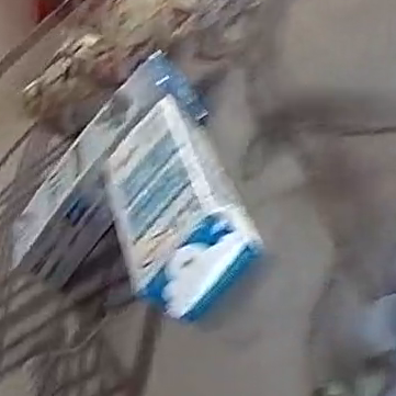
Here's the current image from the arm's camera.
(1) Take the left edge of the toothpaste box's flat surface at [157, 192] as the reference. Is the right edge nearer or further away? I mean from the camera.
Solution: nearer
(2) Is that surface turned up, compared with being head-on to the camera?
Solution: yes
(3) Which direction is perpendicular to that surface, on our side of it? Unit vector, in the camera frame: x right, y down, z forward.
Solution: (-0.68, -0.50, -0.54)
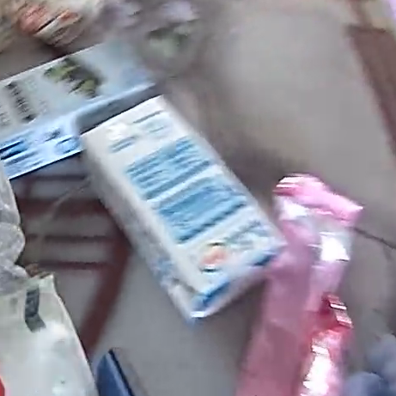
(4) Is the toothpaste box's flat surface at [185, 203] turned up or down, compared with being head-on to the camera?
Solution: up
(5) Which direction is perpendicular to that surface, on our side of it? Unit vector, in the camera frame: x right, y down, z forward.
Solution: (0.09, -0.55, -0.83)
